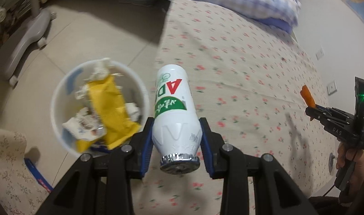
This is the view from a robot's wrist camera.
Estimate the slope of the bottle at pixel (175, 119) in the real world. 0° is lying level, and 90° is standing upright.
19 deg.
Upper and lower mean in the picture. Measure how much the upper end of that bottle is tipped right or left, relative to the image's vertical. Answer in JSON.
{"direction": "left", "degrees": 5}
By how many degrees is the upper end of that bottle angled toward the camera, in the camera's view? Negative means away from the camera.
-39
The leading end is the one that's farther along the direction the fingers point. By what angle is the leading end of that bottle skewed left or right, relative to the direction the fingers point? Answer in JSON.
{"direction": "left", "degrees": 5}
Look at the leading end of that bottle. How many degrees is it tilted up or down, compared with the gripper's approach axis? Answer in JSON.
{"direction": "up", "degrees": 29}
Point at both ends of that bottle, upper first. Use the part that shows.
(170, 64) and (180, 174)
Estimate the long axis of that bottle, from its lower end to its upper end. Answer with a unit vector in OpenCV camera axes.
[-0.10, -0.79, 0.61]
